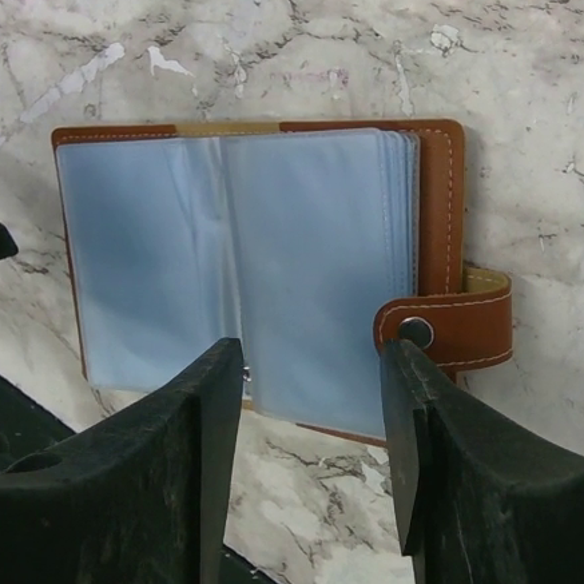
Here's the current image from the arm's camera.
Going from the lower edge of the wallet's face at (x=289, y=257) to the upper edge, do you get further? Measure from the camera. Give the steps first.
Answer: Normal (right, down, forward): [-0.50, 0.27, -0.82]
Result: No.
